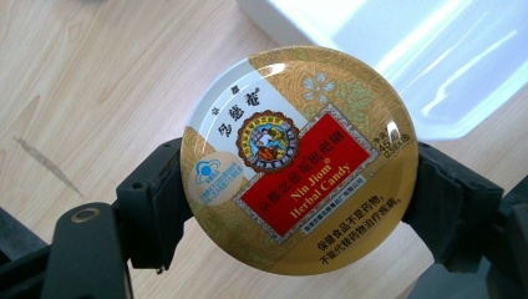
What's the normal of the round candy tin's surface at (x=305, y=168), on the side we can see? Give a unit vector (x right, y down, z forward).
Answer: x=-0.03, y=0.16, z=-0.99
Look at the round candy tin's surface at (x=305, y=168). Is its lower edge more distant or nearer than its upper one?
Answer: more distant
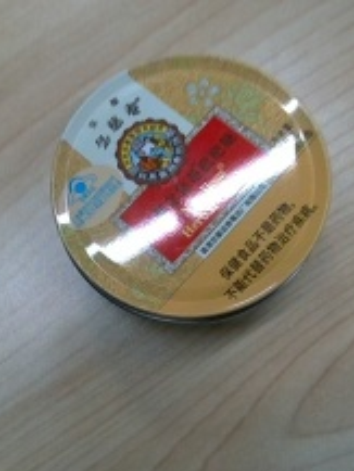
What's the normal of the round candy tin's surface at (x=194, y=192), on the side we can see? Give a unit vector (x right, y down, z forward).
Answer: x=0.00, y=-0.27, z=-0.96
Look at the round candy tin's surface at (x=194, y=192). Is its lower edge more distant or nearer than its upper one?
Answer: nearer
